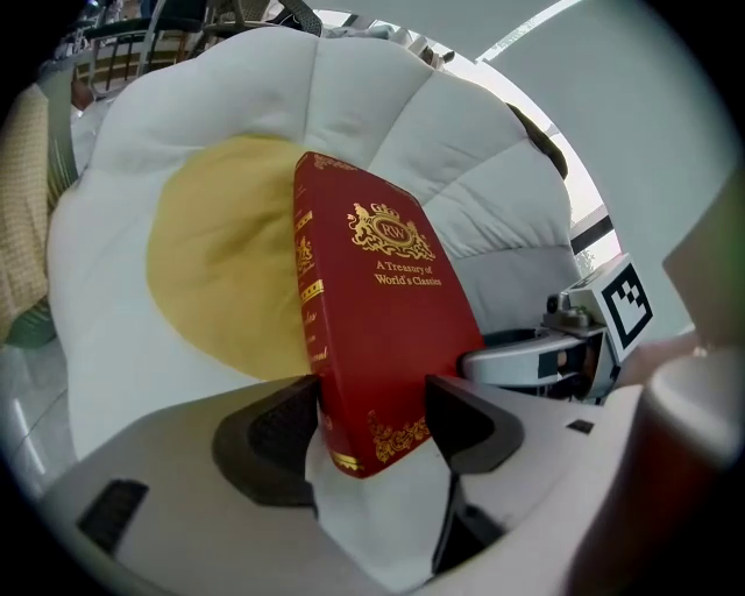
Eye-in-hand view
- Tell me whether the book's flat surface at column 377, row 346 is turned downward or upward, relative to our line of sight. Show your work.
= Normal (right, down, forward): x=0.52, y=-0.40, z=-0.75
Result: Upward.
